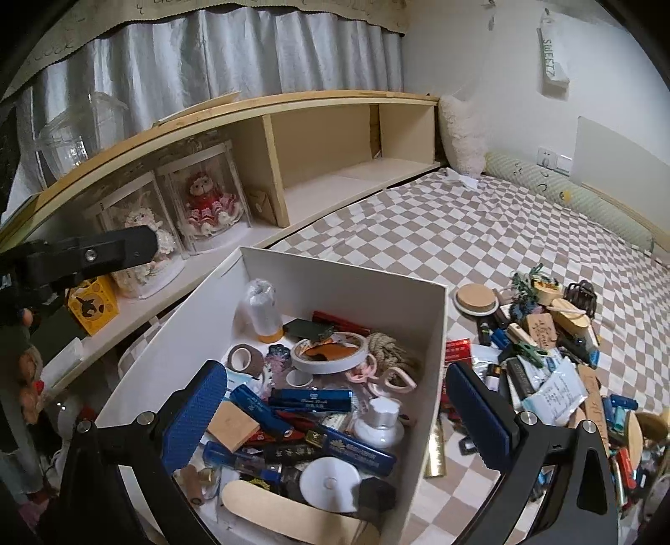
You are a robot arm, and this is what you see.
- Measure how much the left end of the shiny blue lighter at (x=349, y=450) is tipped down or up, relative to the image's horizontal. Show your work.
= Ends: left (x=308, y=429); right (x=392, y=469)
Result: 25 degrees up
